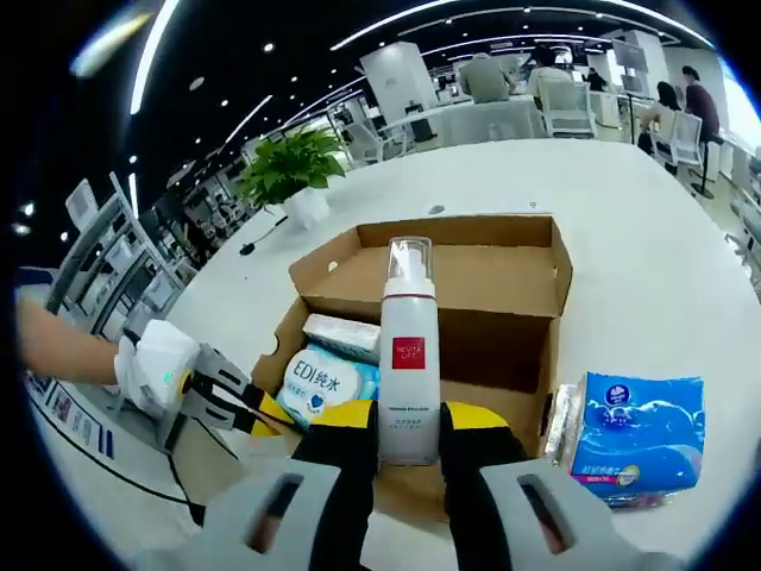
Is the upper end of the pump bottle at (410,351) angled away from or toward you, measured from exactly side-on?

away from me

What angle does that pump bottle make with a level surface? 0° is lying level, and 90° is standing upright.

16 degrees

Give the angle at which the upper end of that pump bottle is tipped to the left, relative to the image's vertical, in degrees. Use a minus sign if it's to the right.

-1

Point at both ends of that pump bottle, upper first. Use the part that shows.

(411,237) and (408,465)

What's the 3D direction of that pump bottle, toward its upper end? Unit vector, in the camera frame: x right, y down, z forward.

x=0.07, y=-0.86, z=0.50

